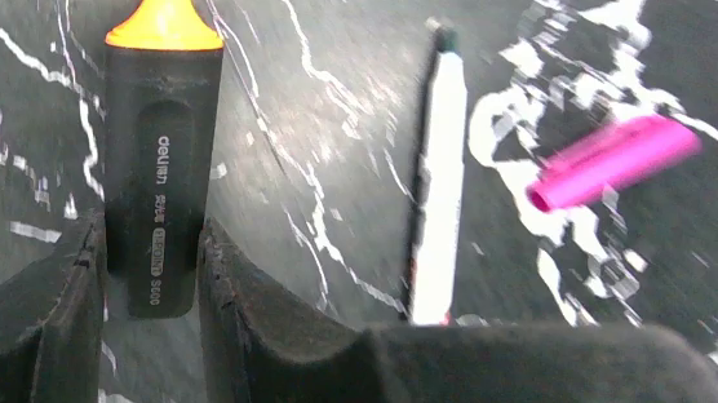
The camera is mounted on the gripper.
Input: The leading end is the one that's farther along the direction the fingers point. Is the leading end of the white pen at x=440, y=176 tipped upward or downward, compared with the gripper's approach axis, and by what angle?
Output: 52° upward
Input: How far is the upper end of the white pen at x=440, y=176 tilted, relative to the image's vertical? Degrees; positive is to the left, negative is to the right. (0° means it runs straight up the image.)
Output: -5
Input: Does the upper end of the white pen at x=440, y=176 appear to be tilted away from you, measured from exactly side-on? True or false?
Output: False
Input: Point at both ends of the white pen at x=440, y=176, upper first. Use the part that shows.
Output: x=452, y=26 and x=428, y=327
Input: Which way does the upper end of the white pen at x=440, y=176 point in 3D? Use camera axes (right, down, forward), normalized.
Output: (0.05, -0.96, -0.28)
